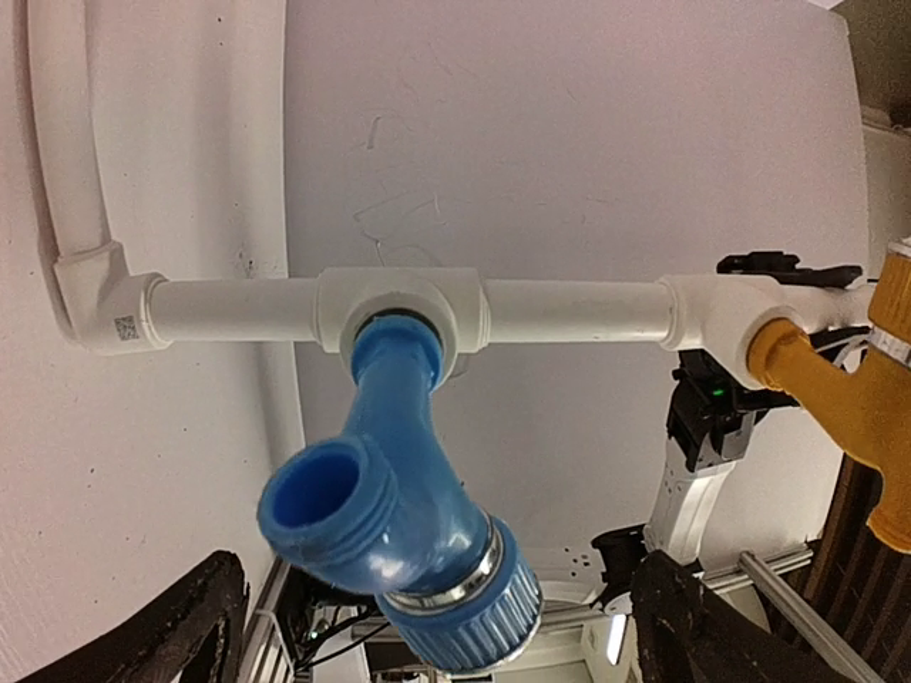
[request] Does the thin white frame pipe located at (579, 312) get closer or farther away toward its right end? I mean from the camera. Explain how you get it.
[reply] Ends: right (672, 311); left (485, 313)
Axis, left to right (right, down, forward): [0.99, -0.03, 0.16]
Result: Farther away
